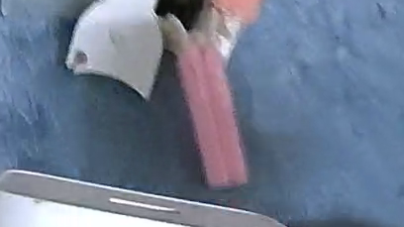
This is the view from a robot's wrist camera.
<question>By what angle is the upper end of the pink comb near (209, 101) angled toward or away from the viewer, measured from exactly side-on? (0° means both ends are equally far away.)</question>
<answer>5° away from the viewer</answer>
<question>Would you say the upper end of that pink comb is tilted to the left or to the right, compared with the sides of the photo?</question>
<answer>to the left</answer>
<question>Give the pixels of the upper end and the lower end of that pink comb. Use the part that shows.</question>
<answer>(183, 15) and (232, 187)</answer>
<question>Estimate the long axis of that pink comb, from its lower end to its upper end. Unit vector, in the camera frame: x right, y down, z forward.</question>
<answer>x=-0.27, y=-0.96, z=0.07</answer>
